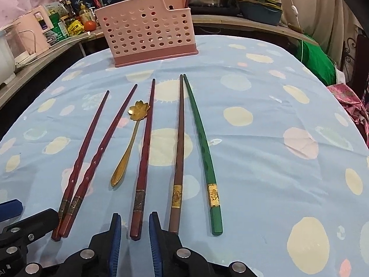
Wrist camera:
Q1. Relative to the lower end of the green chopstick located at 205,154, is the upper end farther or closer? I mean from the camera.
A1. farther

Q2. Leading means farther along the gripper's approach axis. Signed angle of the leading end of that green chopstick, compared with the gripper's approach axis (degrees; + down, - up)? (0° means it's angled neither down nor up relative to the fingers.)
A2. -40

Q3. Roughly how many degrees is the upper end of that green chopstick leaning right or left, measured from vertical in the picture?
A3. 12° left

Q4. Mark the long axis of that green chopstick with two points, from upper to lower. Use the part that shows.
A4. 183,74 and 217,236

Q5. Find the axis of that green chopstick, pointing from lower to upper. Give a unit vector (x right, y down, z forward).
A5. [-0.09, -0.69, 0.72]

